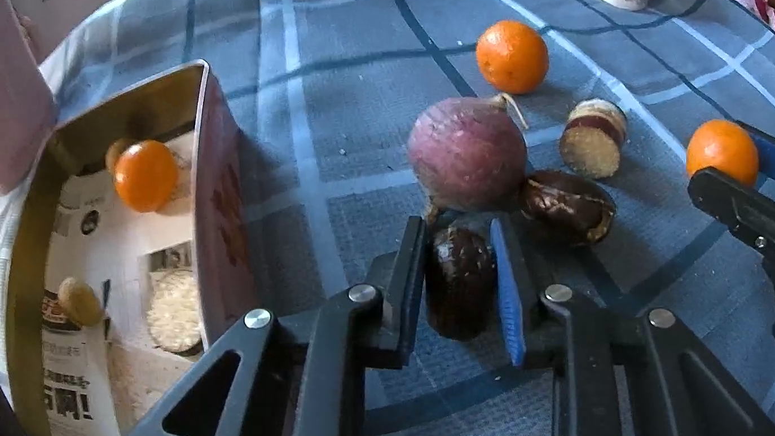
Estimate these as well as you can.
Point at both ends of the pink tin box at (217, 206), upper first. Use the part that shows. (222, 63) and (238, 348)
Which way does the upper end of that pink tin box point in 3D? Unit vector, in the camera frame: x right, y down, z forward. [-0.35, -0.78, 0.51]
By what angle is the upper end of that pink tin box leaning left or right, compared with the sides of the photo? Left by 3 degrees
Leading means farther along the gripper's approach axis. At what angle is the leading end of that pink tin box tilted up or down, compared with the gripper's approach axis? Up by 31 degrees
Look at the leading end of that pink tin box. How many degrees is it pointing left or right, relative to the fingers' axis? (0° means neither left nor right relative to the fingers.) Left by 31 degrees
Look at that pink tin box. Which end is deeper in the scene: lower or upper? The upper end
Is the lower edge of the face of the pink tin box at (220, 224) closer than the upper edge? Yes
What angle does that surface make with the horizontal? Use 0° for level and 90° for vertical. 87 degrees
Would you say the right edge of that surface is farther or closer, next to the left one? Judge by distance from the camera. Farther
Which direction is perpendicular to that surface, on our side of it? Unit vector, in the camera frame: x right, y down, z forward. [0.93, -0.37, 0.07]
